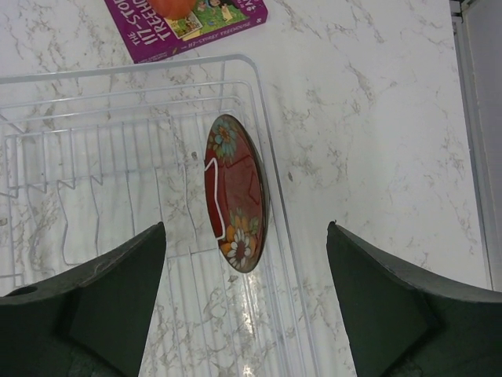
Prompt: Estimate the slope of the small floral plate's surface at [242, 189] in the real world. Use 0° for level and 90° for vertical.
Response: 79°

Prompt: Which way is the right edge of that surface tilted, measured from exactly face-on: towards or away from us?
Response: Towards us

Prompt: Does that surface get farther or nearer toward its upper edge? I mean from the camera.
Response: Nearer

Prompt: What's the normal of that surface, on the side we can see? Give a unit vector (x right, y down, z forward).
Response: [-0.92, 0.18, -0.35]

